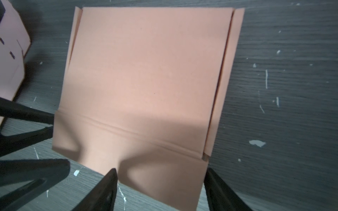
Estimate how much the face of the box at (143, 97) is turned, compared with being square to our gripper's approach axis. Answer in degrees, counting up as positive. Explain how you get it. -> Normal (right, down, forward): (-0.21, -0.07, -0.97)
Fingers: (-0.07, -0.44, 0.89)
Result: 31
